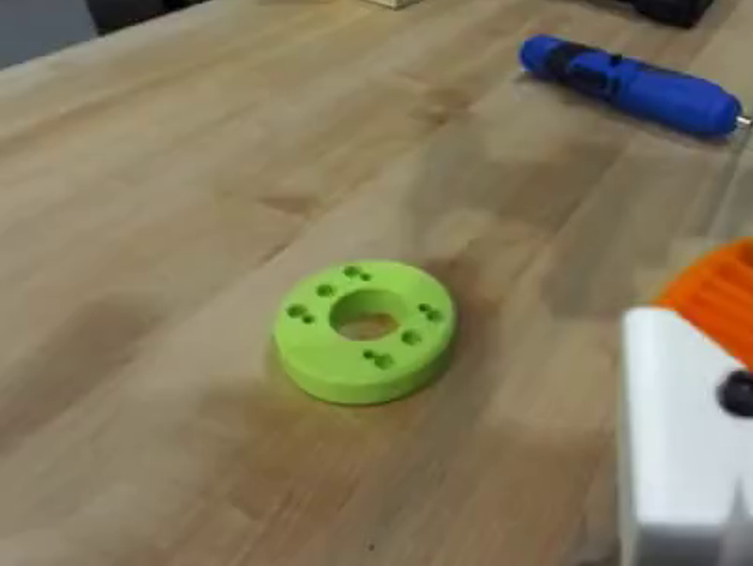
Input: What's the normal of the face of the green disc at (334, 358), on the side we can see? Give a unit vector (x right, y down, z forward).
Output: x=-0.07, y=-0.73, z=-0.68
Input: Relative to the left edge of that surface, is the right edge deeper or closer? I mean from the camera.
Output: closer
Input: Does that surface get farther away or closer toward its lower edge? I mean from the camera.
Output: closer
